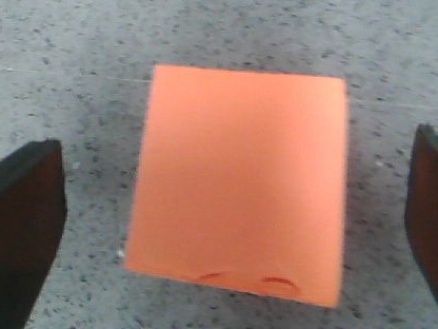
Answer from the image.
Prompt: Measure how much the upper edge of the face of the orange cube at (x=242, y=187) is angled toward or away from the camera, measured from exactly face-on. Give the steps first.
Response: Normal (right, down, forward): [-0.25, -0.11, -0.96]
Result: 4° away from the camera

